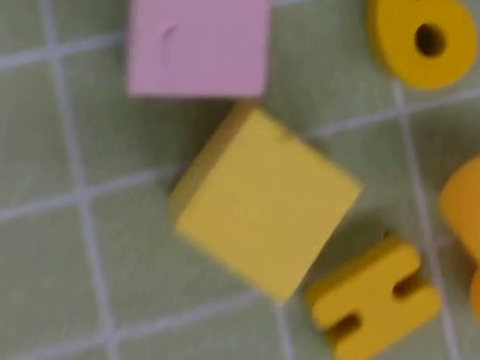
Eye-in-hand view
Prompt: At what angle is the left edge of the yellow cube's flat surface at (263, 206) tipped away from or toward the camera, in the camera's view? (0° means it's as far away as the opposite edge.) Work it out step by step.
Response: Normal (right, down, forward): [0.11, 0.10, -0.99]
Result: toward by 8°

